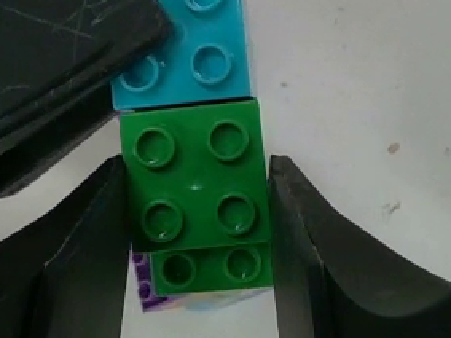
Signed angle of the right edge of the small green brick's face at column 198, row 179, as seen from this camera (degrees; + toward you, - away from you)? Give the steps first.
Normal (right, down, forward): (-0.05, 0.19, -0.98)
Result: 5
